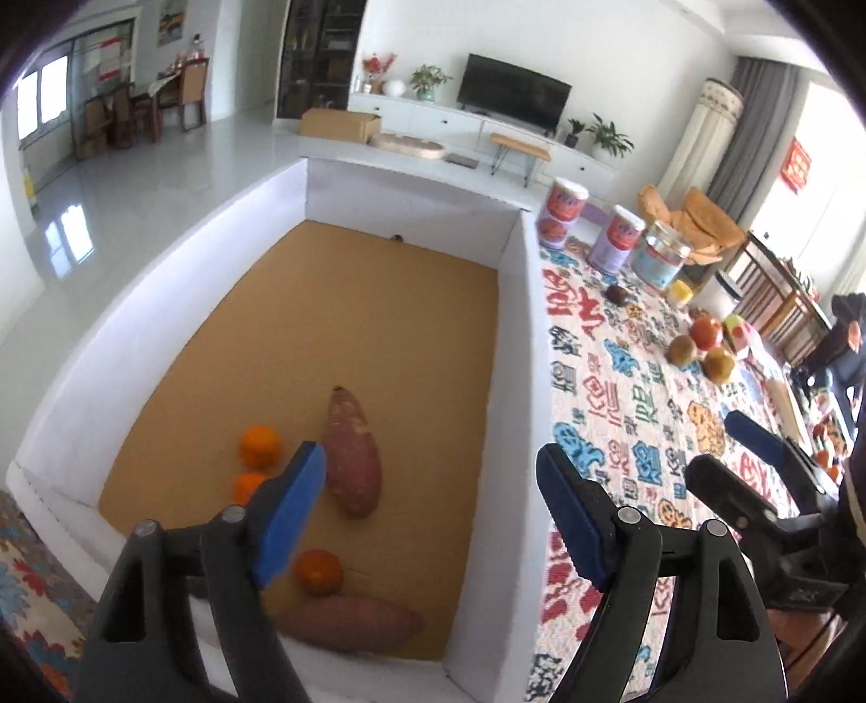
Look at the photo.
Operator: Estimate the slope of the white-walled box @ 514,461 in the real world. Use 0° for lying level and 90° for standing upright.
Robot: 1 degree
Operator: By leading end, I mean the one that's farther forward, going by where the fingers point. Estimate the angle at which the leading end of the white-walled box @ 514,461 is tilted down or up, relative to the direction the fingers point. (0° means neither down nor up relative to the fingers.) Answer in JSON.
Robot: {"direction": "up", "degrees": 34}
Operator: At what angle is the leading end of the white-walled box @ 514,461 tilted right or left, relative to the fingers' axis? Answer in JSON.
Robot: {"direction": "right", "degrees": 14}
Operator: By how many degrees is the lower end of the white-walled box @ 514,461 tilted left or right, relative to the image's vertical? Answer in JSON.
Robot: {"direction": "left", "degrees": 5}
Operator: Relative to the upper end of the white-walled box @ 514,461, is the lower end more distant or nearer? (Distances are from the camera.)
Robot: nearer
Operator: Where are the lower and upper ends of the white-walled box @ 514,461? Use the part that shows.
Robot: 475,702 and 516,210
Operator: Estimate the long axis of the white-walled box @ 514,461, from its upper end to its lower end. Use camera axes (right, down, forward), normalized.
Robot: (-0.19, 0.73, -0.66)
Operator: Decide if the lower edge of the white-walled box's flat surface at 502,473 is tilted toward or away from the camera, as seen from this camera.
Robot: toward
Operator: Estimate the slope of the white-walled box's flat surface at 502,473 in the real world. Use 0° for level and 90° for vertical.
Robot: 88 degrees
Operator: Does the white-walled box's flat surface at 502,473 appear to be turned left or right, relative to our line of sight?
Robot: left
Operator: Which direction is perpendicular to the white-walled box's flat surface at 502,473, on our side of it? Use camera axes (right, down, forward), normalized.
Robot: (-0.97, -0.26, -0.02)
